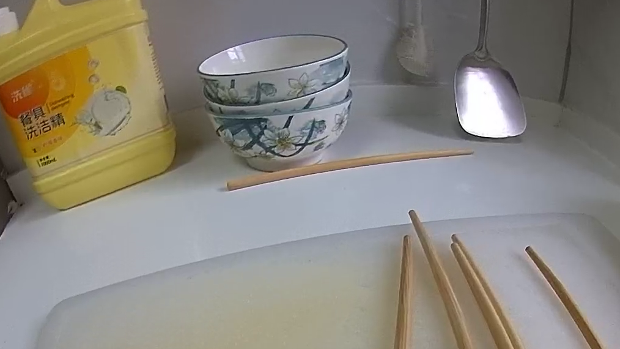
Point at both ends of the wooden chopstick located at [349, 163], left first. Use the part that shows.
[226, 187] and [473, 152]
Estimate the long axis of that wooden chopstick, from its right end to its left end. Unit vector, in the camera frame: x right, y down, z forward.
x=-0.94, y=0.19, z=-0.28
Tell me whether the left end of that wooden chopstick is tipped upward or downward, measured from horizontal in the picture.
Down
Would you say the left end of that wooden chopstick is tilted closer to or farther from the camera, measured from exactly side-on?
Closer
